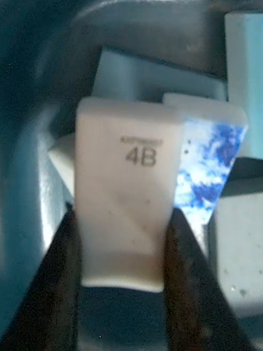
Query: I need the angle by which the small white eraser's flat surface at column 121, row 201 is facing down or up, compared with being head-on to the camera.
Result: 36° down
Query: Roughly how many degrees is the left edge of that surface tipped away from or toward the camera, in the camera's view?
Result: 3° away
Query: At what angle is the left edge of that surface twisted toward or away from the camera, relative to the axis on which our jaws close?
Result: 2° away
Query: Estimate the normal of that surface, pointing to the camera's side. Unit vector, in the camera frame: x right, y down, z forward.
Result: (-0.02, 0.53, -0.85)
